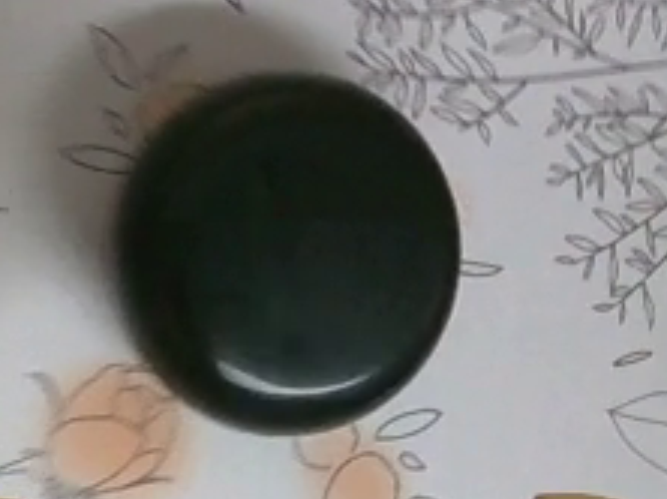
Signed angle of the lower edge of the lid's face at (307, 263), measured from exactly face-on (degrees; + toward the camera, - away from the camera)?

1

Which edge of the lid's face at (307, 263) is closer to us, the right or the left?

Left.

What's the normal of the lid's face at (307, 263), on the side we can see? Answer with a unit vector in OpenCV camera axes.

(0.40, -0.03, -0.92)

